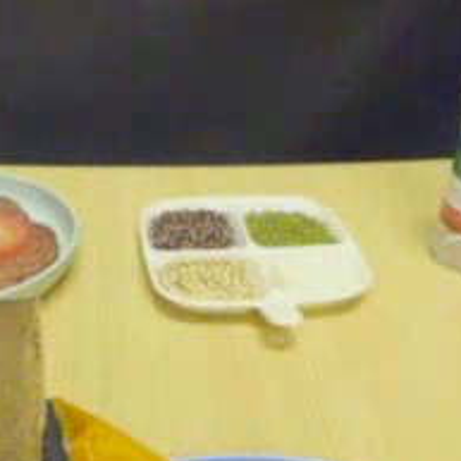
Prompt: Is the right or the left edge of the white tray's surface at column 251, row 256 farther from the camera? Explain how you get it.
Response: Normal (right, down, forward): (0.10, -0.85, -0.52)
Result: The right edge

